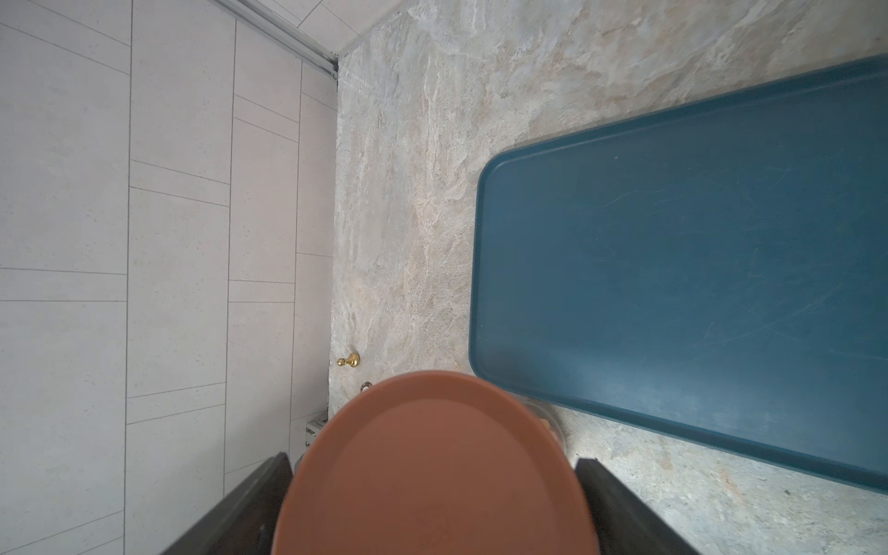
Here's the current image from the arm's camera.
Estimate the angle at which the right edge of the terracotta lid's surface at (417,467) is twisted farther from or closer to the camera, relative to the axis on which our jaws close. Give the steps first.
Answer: Normal (right, down, forward): x=-0.04, y=-0.45, z=-0.89
Line between the fingertips: x=1.00, y=0.01, z=0.04
Result: Closer by 4 degrees
